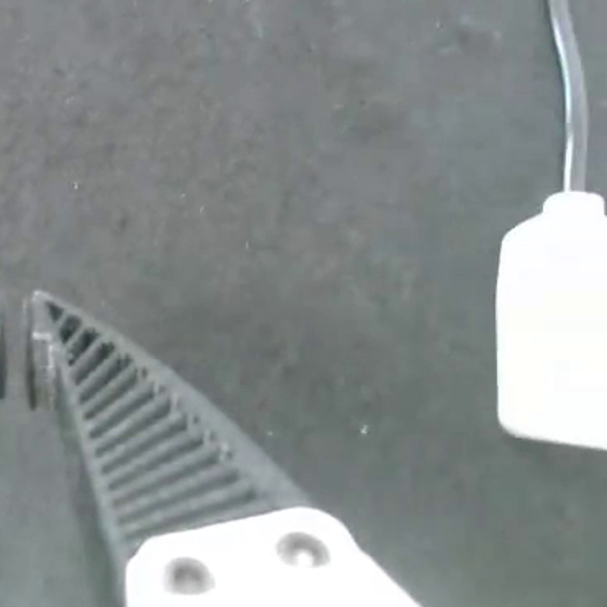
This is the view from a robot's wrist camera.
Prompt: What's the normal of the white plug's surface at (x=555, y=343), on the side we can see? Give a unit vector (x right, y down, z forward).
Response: (-0.33, -0.10, -0.94)

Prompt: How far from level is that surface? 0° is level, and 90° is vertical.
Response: 37°

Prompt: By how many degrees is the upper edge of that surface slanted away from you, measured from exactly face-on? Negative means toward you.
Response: 3

